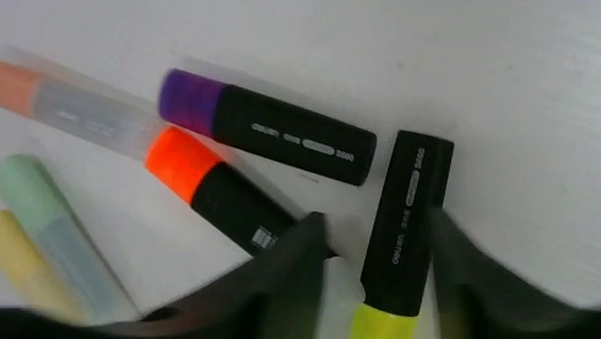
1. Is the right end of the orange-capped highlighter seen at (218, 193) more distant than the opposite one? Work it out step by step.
Ends: right (278, 242); left (154, 140)
Axis, left to right (right, down, forward): (0.75, 0.59, -0.31)
Result: No.
